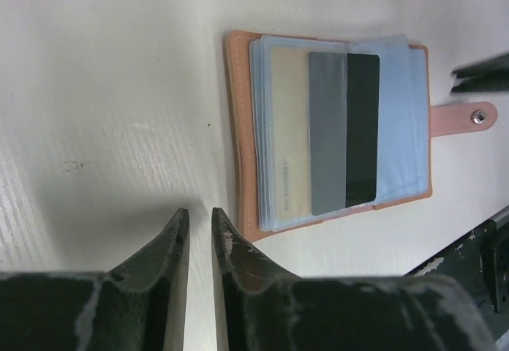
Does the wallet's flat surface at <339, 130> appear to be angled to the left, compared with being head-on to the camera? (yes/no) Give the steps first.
Normal (right, down, forward): [0.55, 0.10, -0.83]
Result: No
